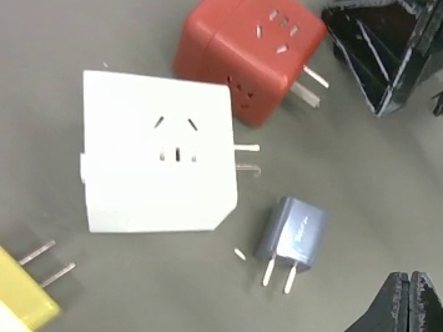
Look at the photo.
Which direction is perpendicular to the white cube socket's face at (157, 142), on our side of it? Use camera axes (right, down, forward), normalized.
[0.18, -0.31, -0.93]
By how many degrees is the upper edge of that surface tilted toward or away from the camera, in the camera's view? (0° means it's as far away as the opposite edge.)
20 deg away.
